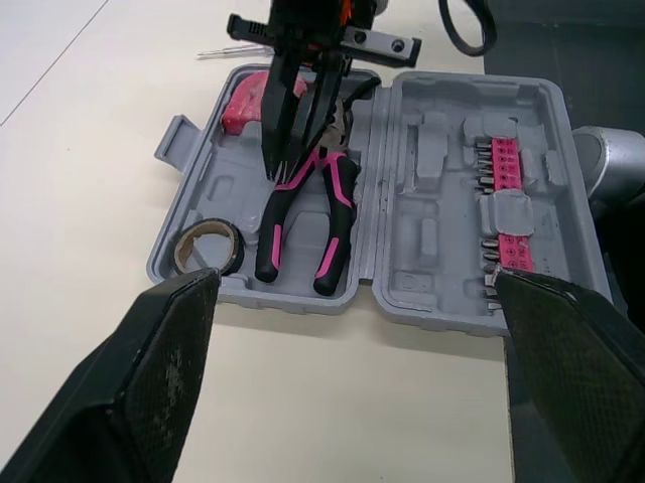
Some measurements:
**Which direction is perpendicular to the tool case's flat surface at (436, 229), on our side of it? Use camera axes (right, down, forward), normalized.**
x=-0.05, y=-0.51, z=-0.86

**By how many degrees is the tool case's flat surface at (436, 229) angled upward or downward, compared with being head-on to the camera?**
Upward by 33°

